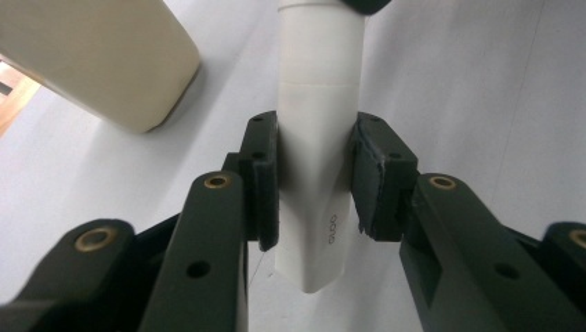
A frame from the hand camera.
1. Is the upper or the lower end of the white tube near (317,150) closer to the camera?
Upper
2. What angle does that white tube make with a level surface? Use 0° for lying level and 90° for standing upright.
39°
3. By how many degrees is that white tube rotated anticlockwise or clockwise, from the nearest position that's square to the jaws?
1° clockwise
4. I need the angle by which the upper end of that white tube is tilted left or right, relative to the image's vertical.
3° right
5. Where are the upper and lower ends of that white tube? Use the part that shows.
(324,0) and (309,292)
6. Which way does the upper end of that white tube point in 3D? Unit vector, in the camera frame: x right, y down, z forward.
[0.02, -0.95, -0.32]
